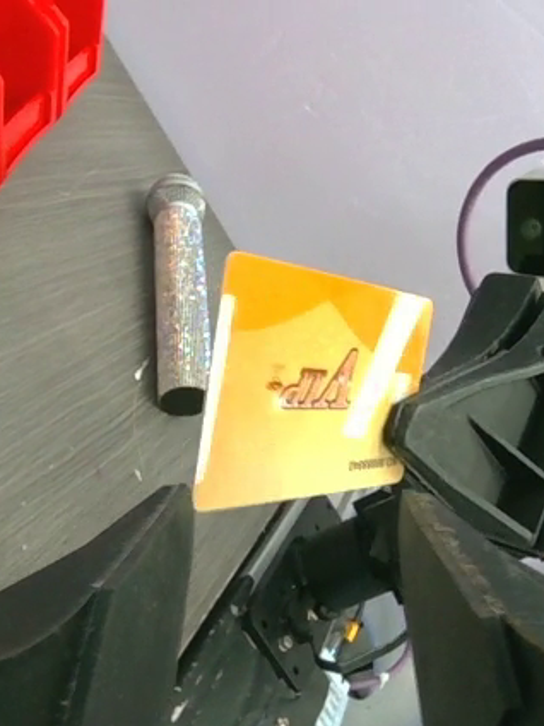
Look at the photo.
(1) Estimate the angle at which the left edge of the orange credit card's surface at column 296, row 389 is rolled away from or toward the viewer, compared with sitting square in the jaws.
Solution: 47 deg toward the viewer
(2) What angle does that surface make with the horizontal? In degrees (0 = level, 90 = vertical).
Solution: 42 deg
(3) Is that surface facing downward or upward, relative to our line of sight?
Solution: downward
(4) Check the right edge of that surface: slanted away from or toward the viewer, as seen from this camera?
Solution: away from the viewer
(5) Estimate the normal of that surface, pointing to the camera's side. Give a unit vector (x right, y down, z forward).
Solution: x=0.71, y=0.20, z=-0.68
